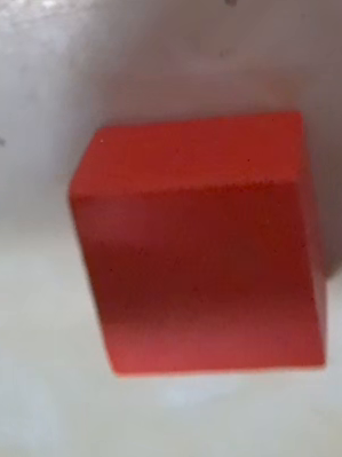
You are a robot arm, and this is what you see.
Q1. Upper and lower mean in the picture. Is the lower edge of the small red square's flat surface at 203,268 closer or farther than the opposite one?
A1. farther

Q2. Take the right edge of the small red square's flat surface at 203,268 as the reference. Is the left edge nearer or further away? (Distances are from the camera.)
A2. further away

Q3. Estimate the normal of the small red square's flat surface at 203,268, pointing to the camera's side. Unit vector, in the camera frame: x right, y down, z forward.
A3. (-0.20, 0.62, -0.76)

